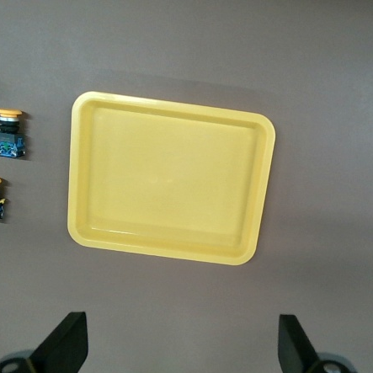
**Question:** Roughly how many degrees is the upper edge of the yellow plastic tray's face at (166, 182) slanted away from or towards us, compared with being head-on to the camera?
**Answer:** 9° towards us

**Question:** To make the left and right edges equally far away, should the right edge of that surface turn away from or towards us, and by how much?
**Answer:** turn it 8° away from us

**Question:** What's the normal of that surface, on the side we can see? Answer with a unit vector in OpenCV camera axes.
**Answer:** (-0.07, 0.17, -0.98)

